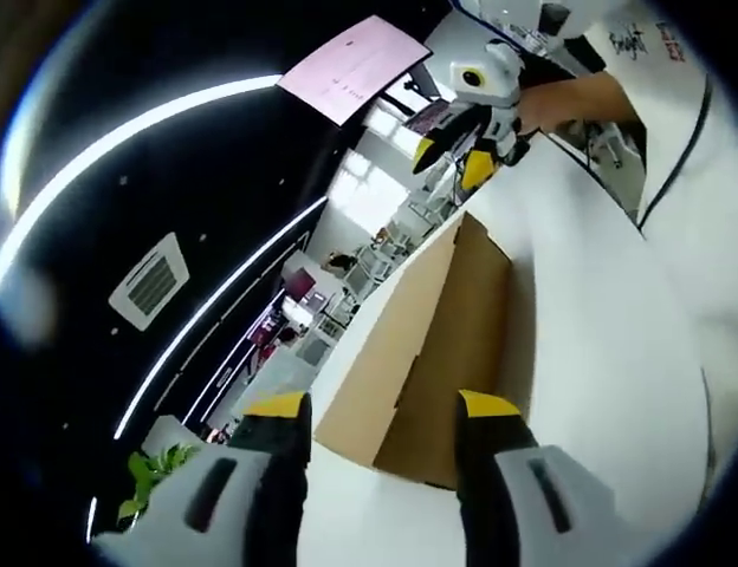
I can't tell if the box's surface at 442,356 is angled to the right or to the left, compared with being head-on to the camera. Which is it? Right
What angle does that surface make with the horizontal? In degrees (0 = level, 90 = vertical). 88 deg
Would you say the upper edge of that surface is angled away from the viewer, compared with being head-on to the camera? Yes
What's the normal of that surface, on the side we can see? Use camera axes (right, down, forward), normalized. (0.47, -0.44, -0.77)
